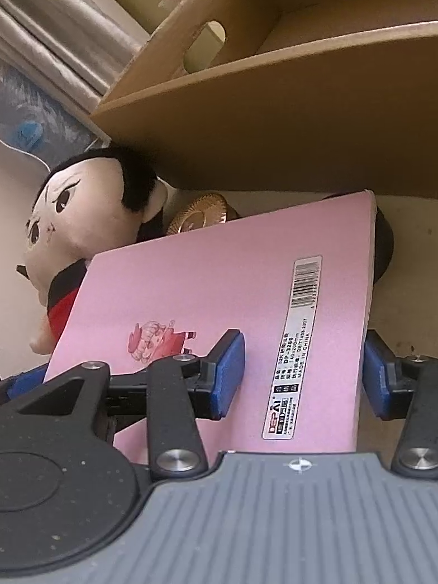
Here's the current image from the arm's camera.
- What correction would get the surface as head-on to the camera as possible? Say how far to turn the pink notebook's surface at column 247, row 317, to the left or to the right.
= turn it 35° to the right
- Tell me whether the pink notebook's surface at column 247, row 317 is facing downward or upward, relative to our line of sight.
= upward
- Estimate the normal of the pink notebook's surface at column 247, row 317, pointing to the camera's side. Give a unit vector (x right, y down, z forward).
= x=-0.56, y=-0.48, z=-0.67
